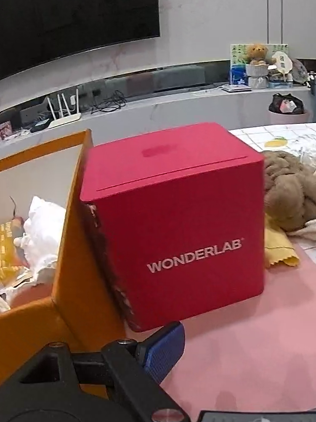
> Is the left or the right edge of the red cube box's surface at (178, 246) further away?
right
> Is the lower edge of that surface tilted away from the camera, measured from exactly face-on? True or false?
true
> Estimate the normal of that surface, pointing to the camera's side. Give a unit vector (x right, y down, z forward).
x=0.18, y=0.44, z=-0.88
